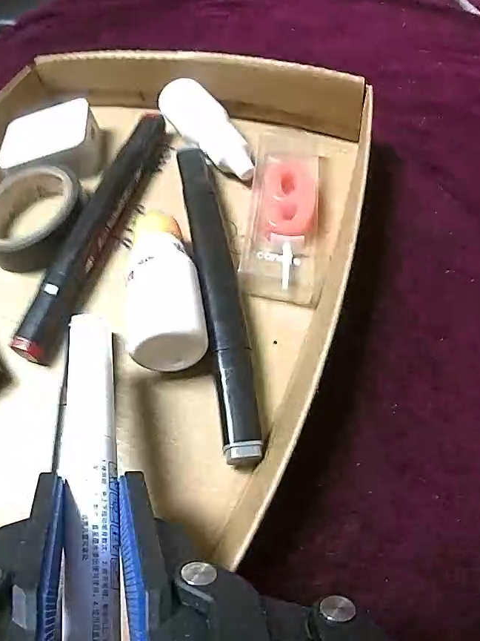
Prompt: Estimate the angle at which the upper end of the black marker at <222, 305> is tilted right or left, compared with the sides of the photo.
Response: 10° left

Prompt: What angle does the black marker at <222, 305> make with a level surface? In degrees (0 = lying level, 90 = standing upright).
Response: 0°

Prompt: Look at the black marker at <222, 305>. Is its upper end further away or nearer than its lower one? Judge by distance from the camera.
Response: Further away

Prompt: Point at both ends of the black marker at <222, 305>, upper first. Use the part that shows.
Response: <188, 148> and <245, 465>

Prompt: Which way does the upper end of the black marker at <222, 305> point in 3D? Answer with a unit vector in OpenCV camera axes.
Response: x=-0.16, y=-0.86, z=0.48

